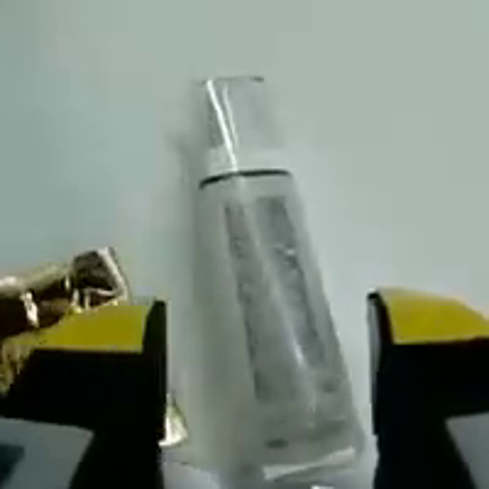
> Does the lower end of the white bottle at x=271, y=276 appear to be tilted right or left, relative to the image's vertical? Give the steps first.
Ends: lower x=321, y=471; upper x=224, y=77
Result: Right.
